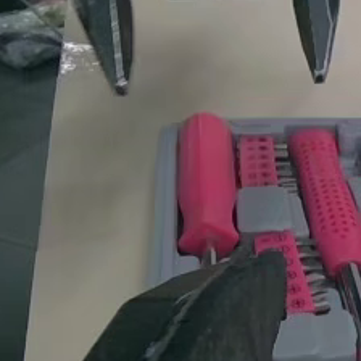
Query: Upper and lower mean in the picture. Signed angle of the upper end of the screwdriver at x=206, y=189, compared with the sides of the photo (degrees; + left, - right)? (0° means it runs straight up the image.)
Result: 1
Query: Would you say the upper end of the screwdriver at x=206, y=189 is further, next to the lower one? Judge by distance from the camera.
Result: yes
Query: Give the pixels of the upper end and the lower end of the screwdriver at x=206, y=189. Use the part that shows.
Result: x=205, y=113 and x=207, y=265
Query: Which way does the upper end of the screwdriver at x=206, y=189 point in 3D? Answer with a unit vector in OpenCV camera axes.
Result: x=0.02, y=-0.63, z=0.78
